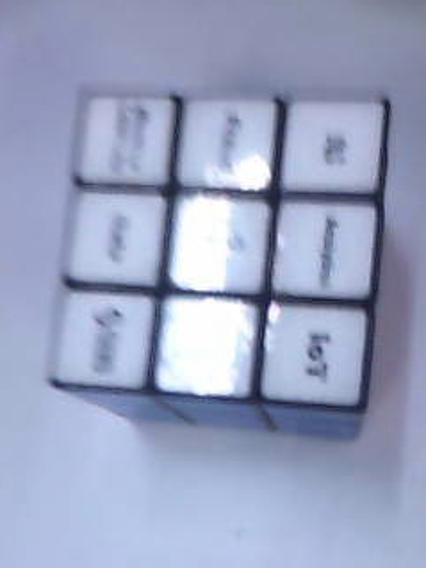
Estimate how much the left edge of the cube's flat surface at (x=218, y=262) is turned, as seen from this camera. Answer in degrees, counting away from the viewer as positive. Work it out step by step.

Normal (right, down, forward): (-0.13, -0.31, -0.94)
Result: 7

